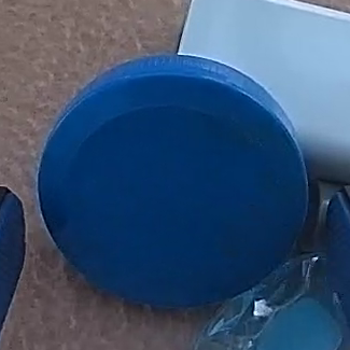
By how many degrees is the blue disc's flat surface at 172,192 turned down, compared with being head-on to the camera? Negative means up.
27
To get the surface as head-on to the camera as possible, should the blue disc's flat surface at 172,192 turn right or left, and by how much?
turn it 2 degrees right
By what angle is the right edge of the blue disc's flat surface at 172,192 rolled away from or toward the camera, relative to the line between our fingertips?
2 degrees toward the camera
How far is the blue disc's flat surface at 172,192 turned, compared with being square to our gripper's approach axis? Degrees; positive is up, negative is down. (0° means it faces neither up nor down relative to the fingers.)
3
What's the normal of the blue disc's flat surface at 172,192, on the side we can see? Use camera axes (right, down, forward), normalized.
(-0.02, 0.43, -0.90)
